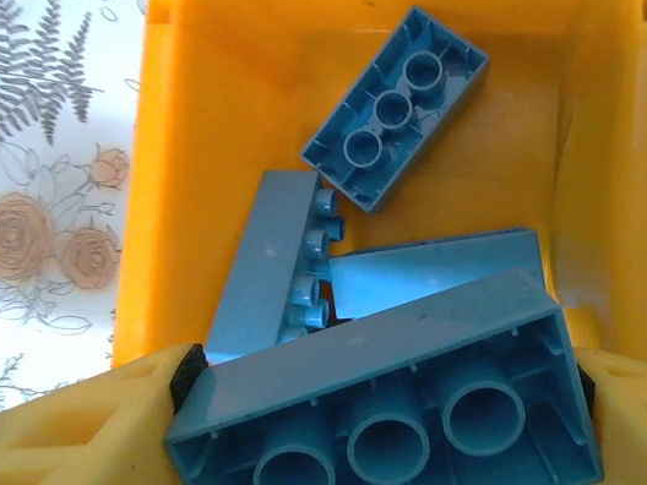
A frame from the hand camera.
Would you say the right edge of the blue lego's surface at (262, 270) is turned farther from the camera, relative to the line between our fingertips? No.
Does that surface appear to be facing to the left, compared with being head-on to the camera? Yes.
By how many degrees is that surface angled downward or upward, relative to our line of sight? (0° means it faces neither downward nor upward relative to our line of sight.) 27 degrees up.
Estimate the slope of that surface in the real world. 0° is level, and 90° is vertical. 31 degrees.
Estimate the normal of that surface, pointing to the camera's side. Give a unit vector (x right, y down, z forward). (-0.24, -0.47, -0.85)
